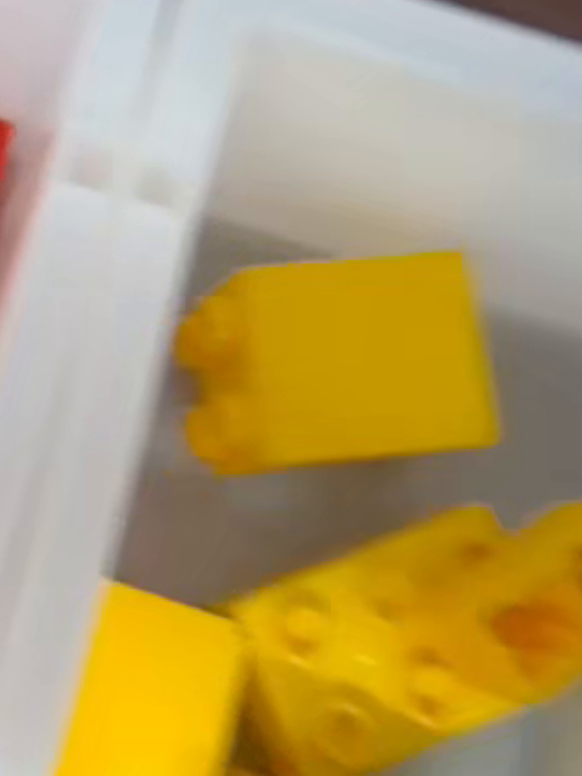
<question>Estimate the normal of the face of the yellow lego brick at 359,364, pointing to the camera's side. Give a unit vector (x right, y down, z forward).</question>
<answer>[0.33, -0.13, -0.93]</answer>
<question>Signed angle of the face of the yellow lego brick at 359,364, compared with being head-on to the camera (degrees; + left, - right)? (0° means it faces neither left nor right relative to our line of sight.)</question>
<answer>-22</answer>
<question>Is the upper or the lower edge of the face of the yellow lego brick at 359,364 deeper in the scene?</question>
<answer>upper</answer>
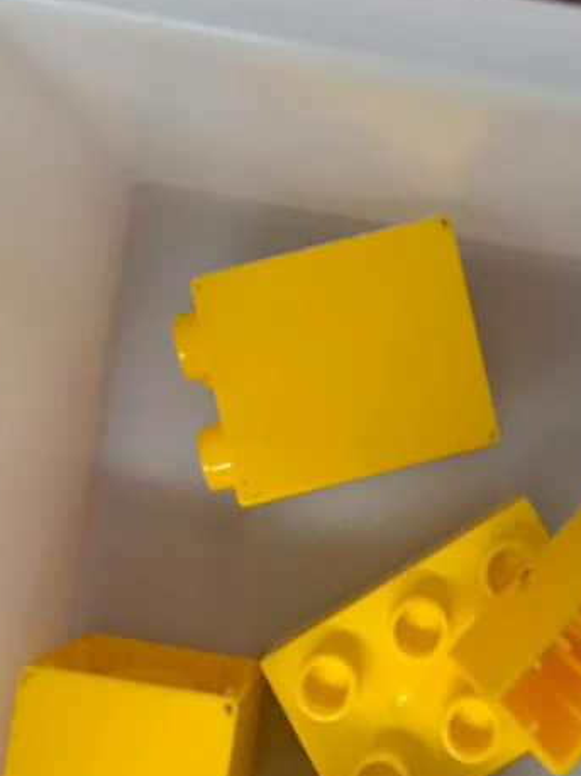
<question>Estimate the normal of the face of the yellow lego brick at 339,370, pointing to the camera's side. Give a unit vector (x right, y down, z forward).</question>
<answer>[-0.13, -0.05, -0.99]</answer>
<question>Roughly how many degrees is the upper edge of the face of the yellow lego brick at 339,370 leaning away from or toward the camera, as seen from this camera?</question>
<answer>4 degrees away</answer>
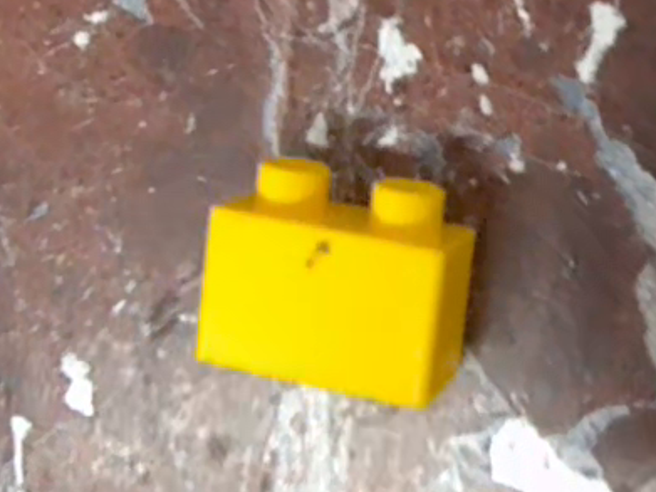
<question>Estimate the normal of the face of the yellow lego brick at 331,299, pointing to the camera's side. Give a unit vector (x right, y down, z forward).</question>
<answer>[-0.39, 0.18, -0.90]</answer>
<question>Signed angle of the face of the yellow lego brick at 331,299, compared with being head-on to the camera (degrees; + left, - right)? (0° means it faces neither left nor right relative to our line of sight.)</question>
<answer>23</answer>
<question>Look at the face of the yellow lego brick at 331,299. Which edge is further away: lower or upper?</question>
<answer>lower</answer>
